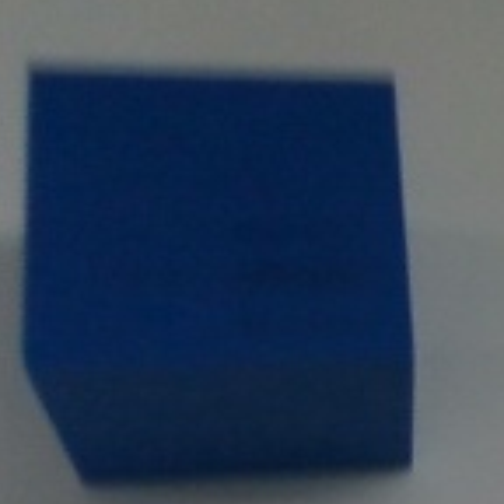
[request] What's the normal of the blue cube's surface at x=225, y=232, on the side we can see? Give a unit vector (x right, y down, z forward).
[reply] x=-0.11, y=-0.43, z=-0.90
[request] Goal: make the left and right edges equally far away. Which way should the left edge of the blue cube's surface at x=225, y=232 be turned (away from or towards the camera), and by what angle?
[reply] Turn it 8 degrees towards the camera.
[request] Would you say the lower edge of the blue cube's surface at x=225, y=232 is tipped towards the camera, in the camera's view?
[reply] Yes.
